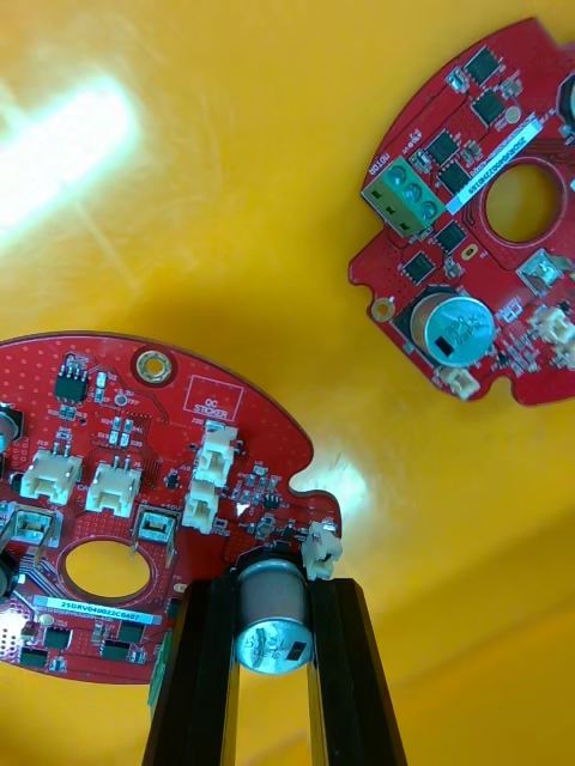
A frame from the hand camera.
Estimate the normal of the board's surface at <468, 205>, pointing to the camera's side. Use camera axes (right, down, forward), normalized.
x=0.00, y=0.26, z=-0.96
